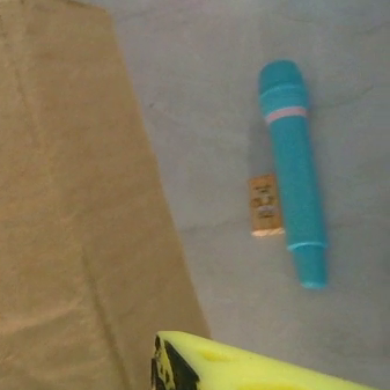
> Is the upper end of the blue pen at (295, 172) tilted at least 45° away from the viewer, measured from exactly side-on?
No
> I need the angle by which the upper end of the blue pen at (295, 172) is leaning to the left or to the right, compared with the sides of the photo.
9° to the left
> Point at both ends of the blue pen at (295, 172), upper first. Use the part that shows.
(278, 60) and (313, 287)
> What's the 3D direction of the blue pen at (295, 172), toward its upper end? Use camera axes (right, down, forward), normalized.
x=-0.06, y=-0.94, z=0.33
